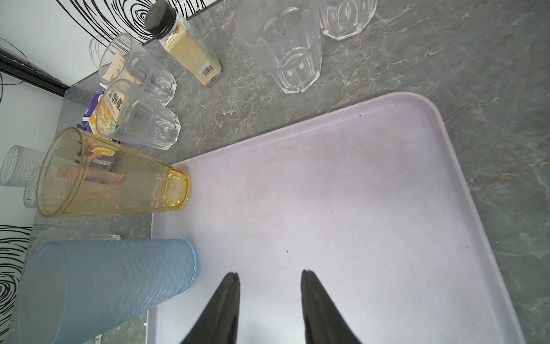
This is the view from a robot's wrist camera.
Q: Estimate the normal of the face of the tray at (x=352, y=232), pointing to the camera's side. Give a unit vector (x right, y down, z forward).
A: (-0.38, -0.20, -0.90)
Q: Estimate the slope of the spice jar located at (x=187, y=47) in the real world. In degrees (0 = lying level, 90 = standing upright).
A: 87 deg
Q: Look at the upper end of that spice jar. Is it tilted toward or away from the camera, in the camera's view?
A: Toward the camera
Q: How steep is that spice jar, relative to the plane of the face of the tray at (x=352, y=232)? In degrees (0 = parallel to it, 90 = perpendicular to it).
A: 87 deg
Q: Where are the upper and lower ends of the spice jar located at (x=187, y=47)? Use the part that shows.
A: (x=150, y=8) and (x=216, y=78)
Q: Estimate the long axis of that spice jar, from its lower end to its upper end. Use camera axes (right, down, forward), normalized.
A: (-0.39, -0.26, -0.89)
